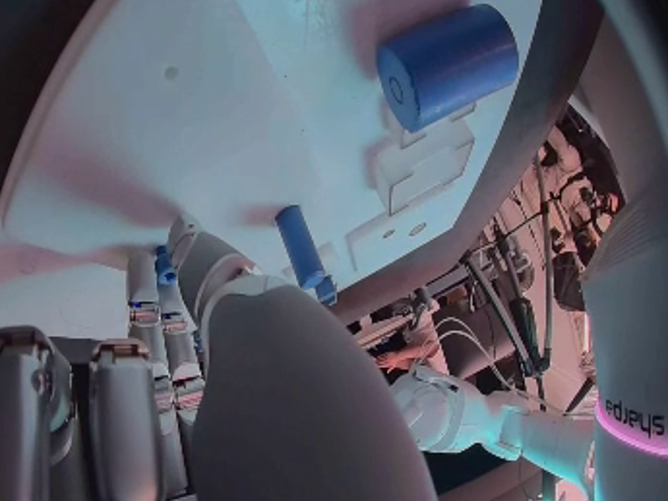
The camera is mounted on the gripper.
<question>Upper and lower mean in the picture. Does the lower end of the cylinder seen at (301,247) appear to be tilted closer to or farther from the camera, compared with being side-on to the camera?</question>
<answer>closer</answer>
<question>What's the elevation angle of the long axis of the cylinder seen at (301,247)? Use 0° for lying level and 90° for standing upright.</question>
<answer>86 deg</answer>
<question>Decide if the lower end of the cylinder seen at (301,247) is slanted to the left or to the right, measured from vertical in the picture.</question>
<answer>right</answer>
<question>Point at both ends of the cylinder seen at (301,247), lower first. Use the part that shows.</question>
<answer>(316,286) and (284,209)</answer>
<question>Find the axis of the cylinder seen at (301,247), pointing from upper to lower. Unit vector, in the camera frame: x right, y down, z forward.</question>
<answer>x=0.44, y=0.80, z=-0.41</answer>
